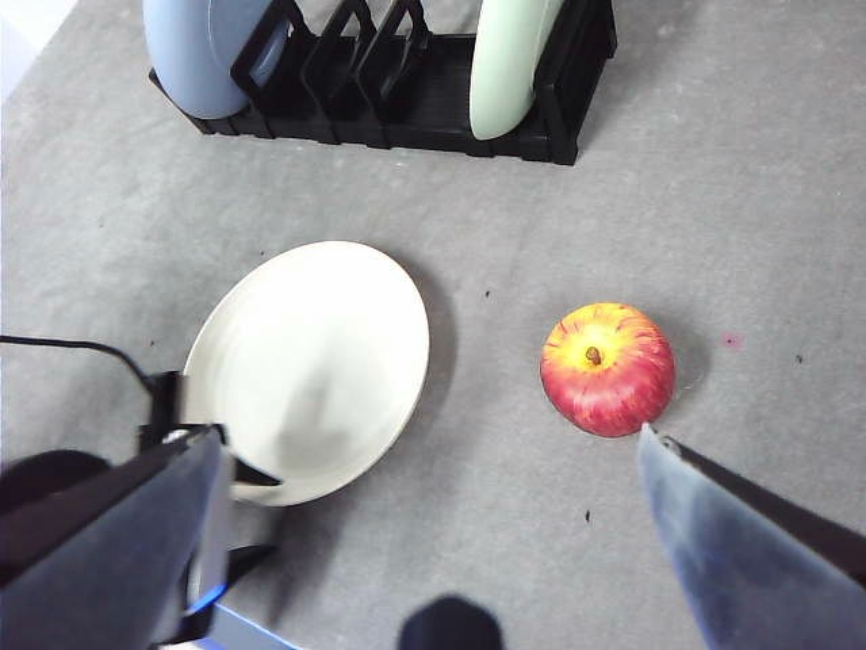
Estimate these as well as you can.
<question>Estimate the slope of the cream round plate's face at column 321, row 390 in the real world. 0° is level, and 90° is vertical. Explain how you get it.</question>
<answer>Normal (right, down, forward): [-0.35, -0.41, -0.84]
Up: [-0.36, -0.42, -0.84]
Result: 1 degree</answer>
